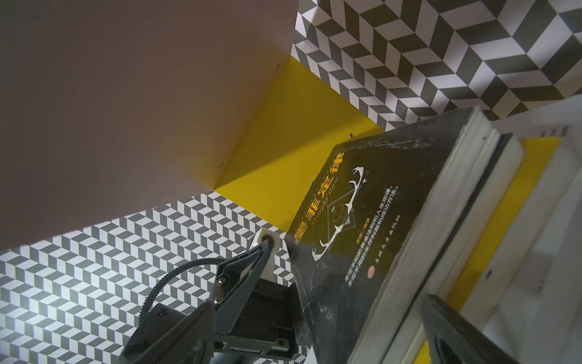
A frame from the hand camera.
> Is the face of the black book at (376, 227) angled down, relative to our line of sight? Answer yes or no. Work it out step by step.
Normal (right, down, forward): (-0.87, -0.48, -0.12)
Result: No.
